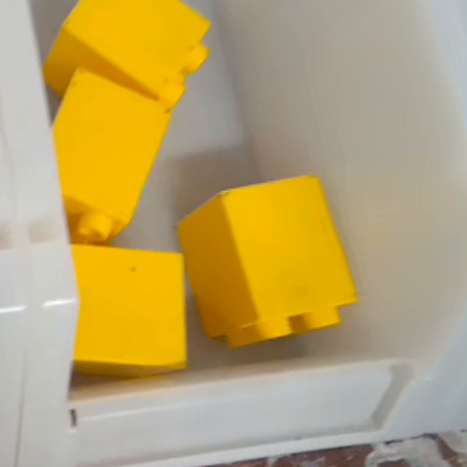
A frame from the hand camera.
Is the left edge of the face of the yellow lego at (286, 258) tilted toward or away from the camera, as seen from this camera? Toward the camera
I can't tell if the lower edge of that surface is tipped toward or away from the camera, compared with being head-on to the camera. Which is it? Toward the camera
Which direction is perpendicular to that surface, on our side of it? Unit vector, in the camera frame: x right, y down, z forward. x=0.46, y=-0.27, z=-0.85
